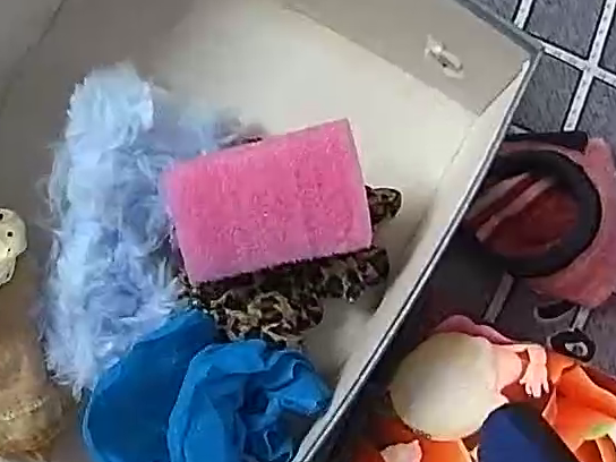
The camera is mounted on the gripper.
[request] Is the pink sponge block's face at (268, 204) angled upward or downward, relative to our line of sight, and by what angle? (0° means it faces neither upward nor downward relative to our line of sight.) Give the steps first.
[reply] Normal (right, down, forward): (-0.02, 0.14, -0.99)
Result: 6° down
